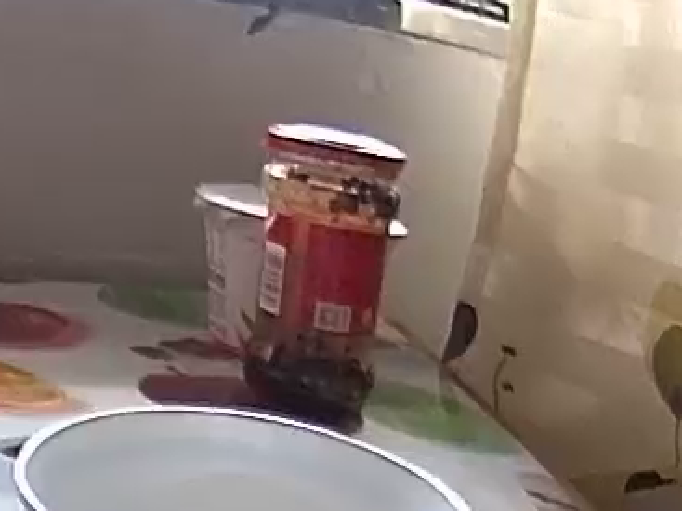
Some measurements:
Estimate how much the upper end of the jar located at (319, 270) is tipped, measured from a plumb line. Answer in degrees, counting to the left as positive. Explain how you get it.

Ends: upper (331, 127); lower (303, 413)
Axis, lower to upper (right, down, forward): x=0.14, y=-0.98, z=-0.16
Up: x=0.17, y=-0.97, z=-0.18
Result: 2

